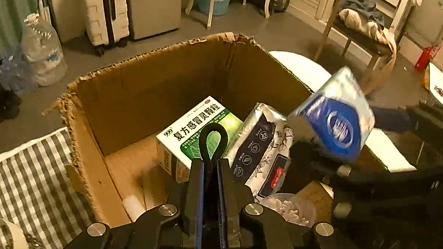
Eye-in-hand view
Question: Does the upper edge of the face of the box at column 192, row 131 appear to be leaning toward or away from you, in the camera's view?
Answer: away

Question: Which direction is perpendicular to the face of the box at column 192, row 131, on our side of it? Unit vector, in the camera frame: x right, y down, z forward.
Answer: x=0.19, y=-0.53, z=-0.82

